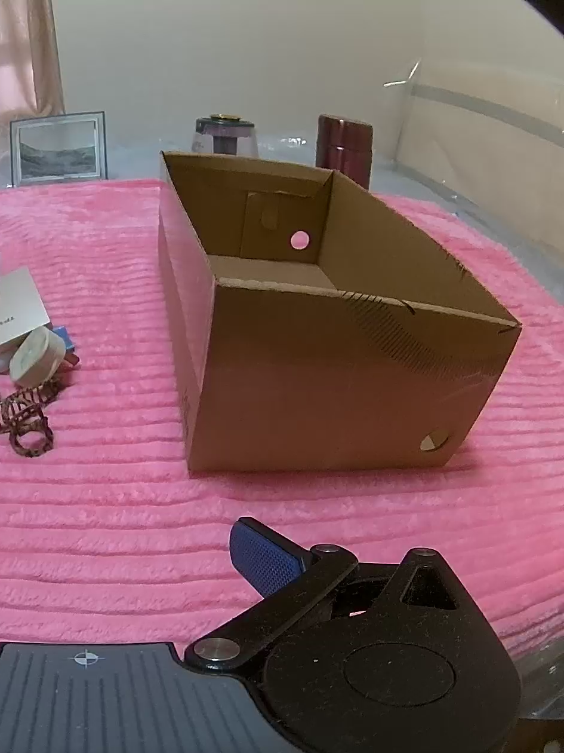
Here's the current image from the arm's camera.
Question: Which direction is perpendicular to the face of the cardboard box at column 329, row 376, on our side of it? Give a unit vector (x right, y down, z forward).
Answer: (0.24, 0.64, -0.73)

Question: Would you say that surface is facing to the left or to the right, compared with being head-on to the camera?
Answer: Right.

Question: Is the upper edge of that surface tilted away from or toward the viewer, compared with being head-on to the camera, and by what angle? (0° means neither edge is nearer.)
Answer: Toward by 42°.

